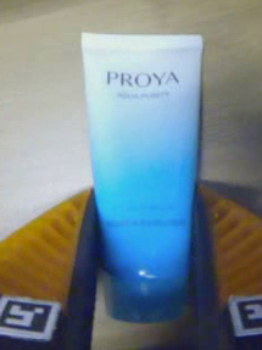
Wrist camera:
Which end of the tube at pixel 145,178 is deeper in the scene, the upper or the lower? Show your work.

Ends: upper 144,33; lower 146,321
Axis, lower to upper (right, down, forward): (-0.01, -0.94, -0.34)
Result: The lower end

